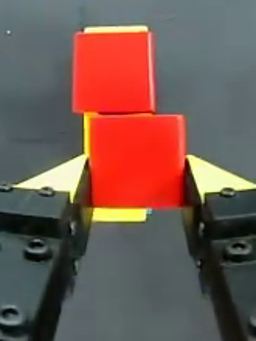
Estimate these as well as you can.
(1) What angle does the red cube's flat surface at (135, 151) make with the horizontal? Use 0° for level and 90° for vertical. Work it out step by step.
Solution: Normal (right, down, forward): x=-0.10, y=-0.35, z=-0.93
Up: x=-0.04, y=0.11, z=-0.99
Result: 27°
